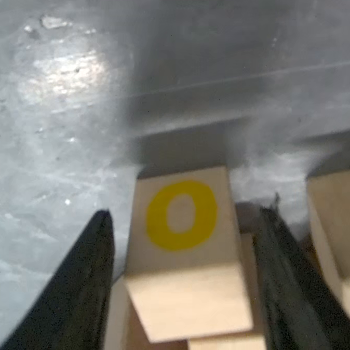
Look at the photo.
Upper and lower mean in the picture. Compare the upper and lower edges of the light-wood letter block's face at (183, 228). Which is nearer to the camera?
Lower.

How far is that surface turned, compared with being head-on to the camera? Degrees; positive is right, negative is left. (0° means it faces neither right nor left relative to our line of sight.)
-10

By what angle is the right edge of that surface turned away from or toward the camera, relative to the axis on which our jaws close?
Toward by 11°.

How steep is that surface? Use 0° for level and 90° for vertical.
82°.

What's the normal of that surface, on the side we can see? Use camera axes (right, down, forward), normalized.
(-0.18, -0.57, -0.81)

